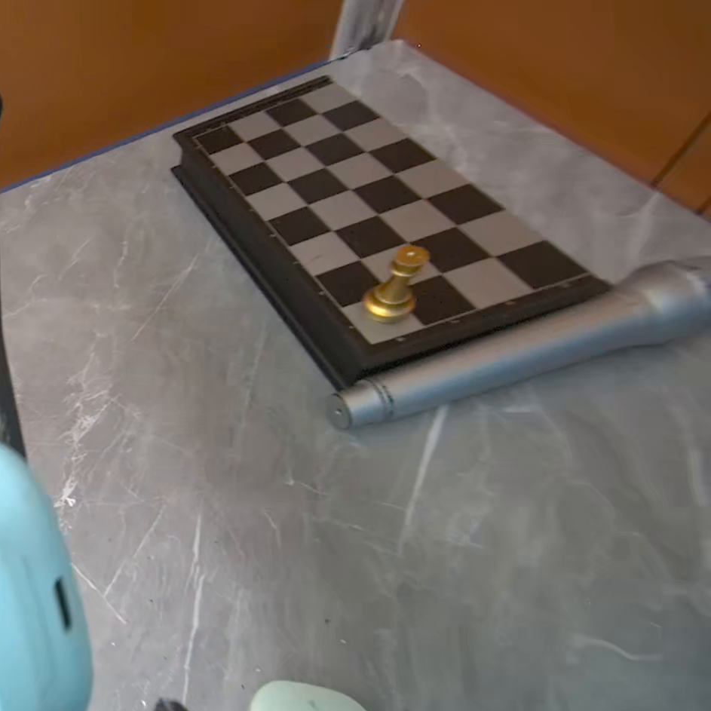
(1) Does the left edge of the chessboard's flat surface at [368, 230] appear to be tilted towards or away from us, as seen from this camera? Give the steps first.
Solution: Normal (right, down, forward): x=0.26, y=-0.63, z=-0.73
Result: Towards us
